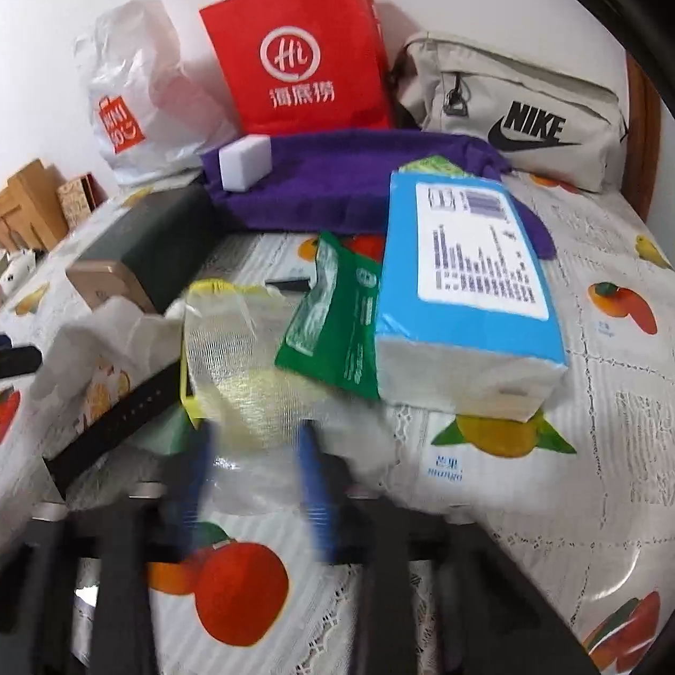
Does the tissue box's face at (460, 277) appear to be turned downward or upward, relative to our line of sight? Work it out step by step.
Normal (right, down, forward): x=-0.09, y=-0.61, z=-0.79
Result: Up
